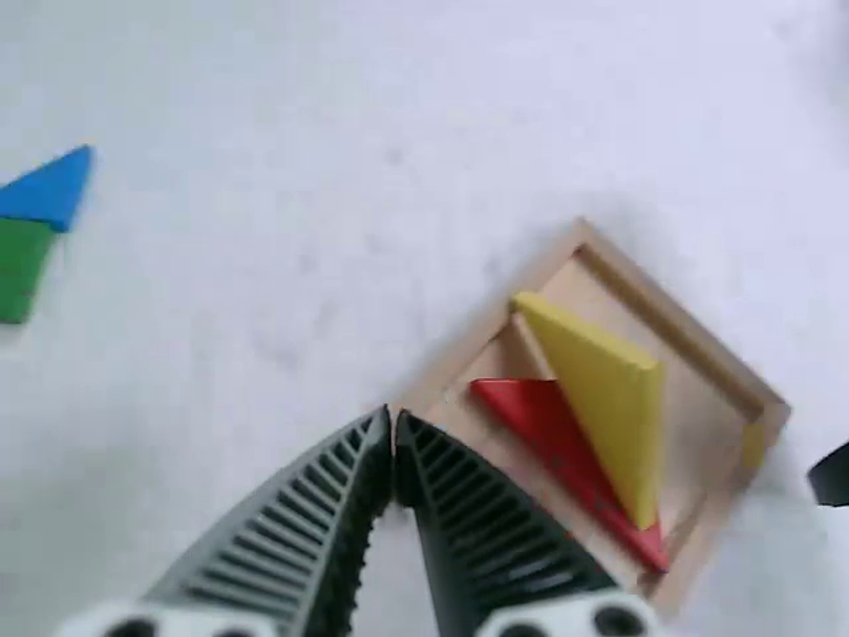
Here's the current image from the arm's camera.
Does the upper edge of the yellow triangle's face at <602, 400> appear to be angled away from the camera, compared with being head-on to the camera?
no
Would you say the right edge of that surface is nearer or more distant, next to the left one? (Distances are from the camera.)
nearer
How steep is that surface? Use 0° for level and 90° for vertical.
83 degrees
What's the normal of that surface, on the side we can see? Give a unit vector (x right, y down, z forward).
(-0.87, 0.31, -0.39)
